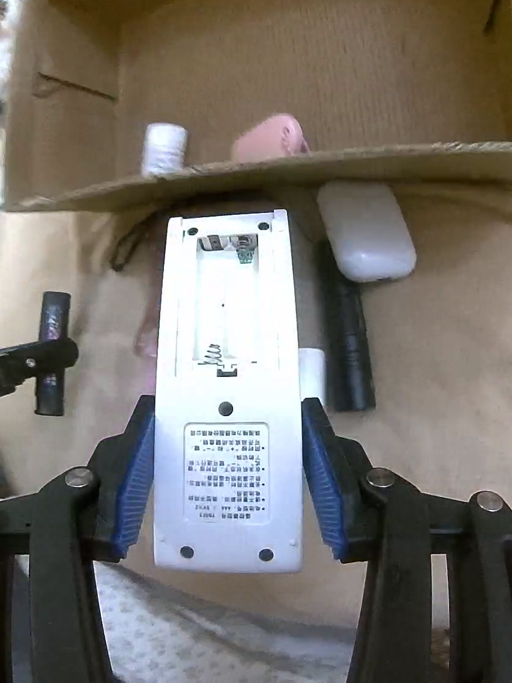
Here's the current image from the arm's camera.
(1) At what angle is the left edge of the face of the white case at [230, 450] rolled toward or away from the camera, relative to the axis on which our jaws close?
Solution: away by 2°
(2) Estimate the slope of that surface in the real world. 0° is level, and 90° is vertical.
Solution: 28°
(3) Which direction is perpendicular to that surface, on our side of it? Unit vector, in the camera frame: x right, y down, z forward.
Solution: [0.03, -0.33, -0.94]
